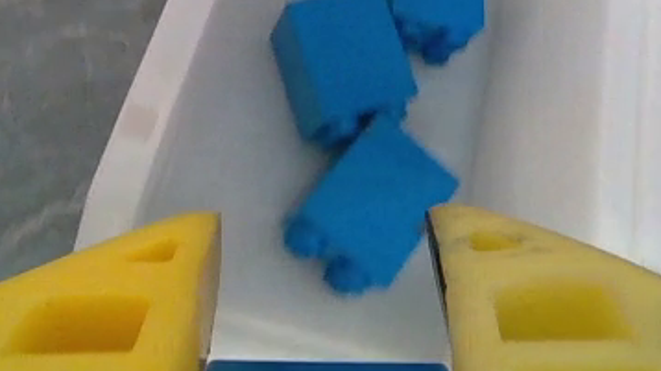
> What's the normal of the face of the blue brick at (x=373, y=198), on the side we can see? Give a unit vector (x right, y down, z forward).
(0.23, -0.12, -0.96)
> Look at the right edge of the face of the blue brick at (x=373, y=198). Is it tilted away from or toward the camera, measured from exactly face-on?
Away
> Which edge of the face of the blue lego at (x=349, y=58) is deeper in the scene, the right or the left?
Right
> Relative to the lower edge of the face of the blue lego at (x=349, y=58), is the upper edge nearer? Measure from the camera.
No
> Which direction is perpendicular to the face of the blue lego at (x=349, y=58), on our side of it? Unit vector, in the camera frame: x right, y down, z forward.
(0.23, -0.14, -0.96)
